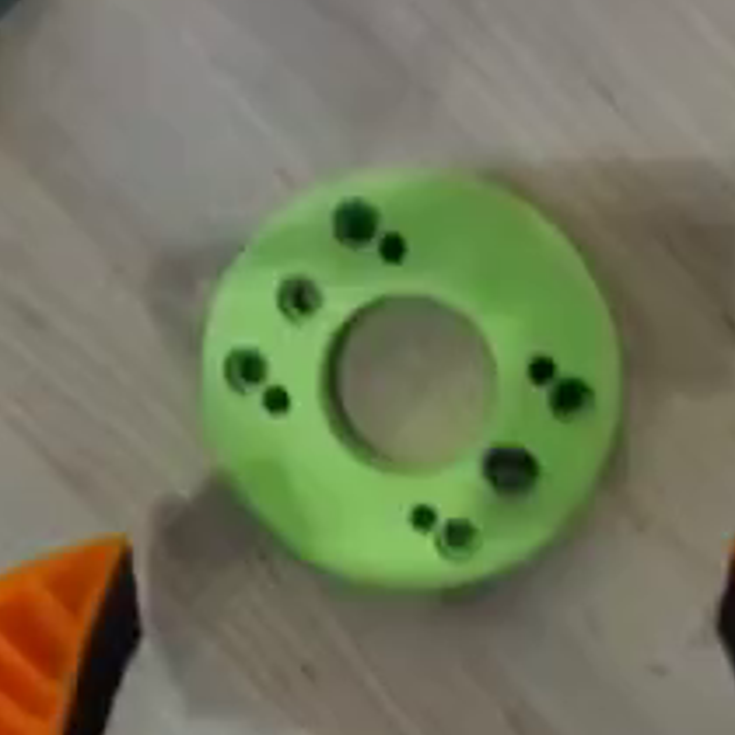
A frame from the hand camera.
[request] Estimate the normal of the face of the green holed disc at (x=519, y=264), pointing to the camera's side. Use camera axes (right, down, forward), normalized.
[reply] x=-0.07, y=0.05, z=-1.00
